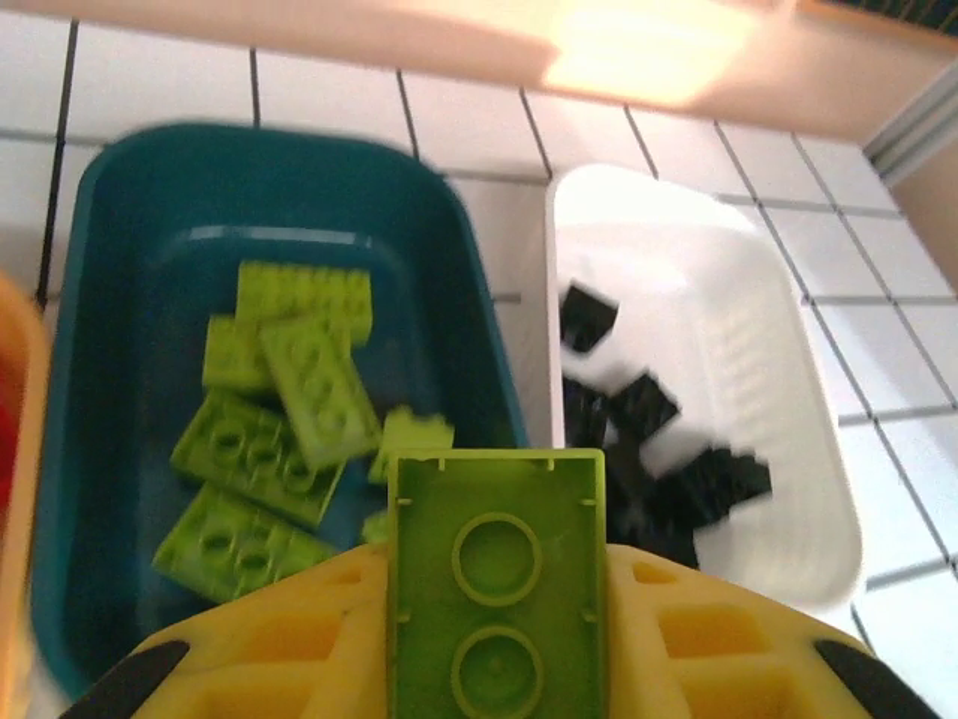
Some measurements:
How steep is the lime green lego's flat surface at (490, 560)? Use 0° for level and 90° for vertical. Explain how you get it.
Normal (right, down, forward): (0.01, -0.24, -0.97)
Up: (0.33, -0.48, -0.81)
Result: 25°.

